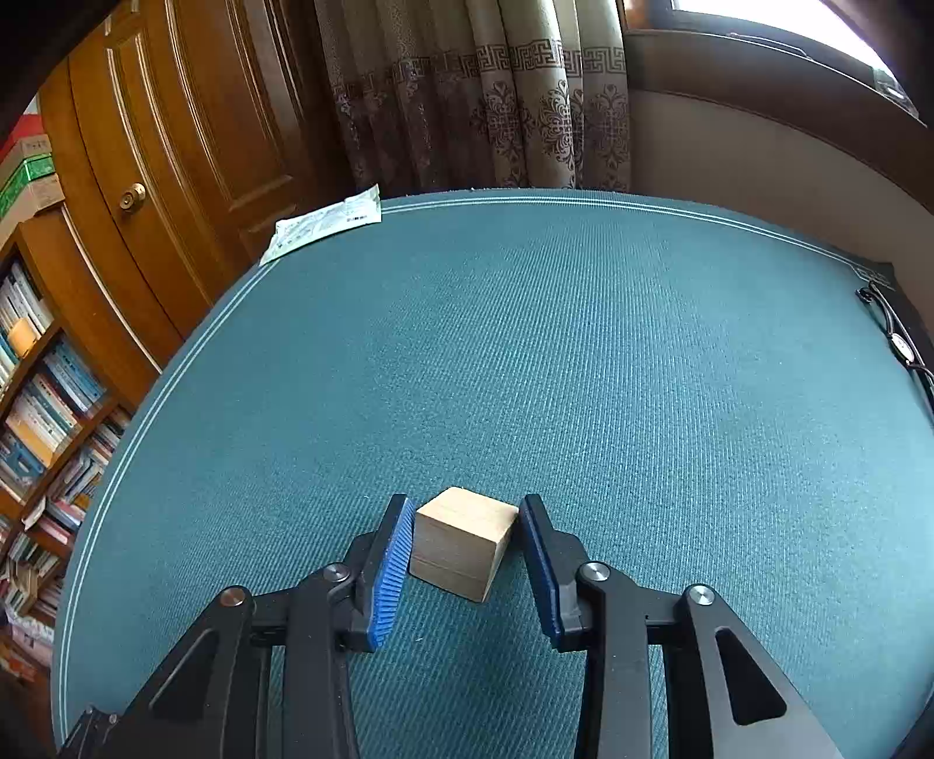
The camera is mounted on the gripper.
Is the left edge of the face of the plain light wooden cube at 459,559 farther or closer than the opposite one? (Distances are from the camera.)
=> farther
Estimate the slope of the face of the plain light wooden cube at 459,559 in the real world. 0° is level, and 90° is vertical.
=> 45°
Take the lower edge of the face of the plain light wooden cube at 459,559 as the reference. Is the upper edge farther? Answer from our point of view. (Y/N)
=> N
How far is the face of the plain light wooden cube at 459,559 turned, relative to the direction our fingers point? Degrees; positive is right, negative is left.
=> -21
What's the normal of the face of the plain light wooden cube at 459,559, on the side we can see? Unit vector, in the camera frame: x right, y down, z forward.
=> (-0.37, 0.07, -0.93)
